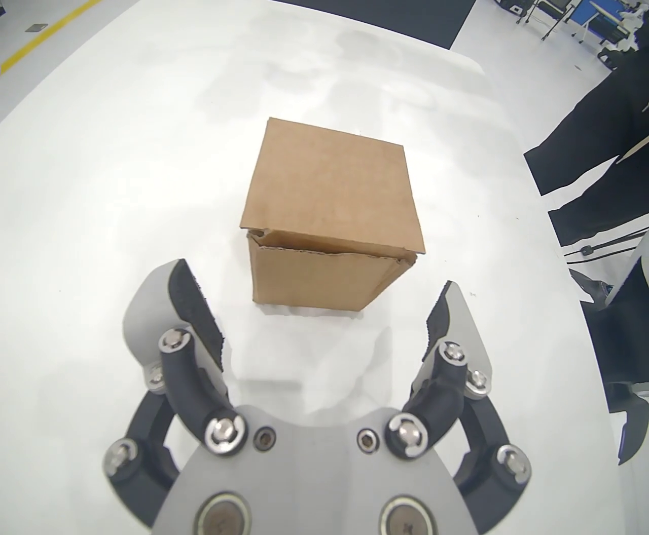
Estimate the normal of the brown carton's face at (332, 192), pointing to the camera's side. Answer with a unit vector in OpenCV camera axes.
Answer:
x=0.17, y=-0.49, z=-0.85
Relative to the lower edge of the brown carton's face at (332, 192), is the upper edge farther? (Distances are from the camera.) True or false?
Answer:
True
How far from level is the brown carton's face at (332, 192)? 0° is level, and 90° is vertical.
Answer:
5 degrees
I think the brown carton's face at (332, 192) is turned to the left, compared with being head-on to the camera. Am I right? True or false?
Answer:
False
